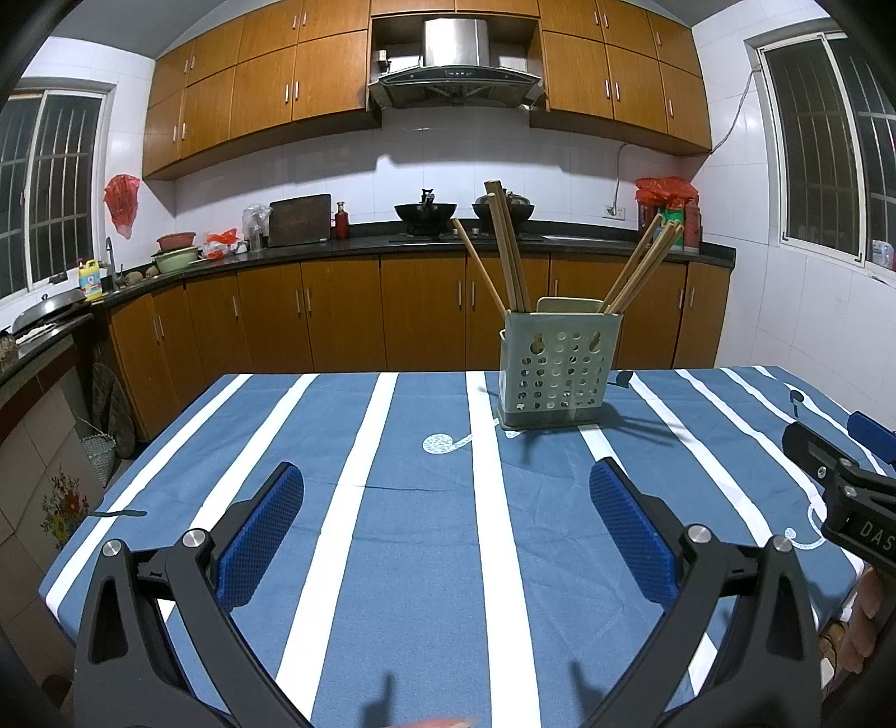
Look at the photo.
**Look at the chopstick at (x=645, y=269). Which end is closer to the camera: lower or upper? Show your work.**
Ends: lower (x=610, y=317); upper (x=678, y=221)
Axis, upper to lower (right, down, forward): (-0.36, 0.66, 0.66)
Result: the upper end

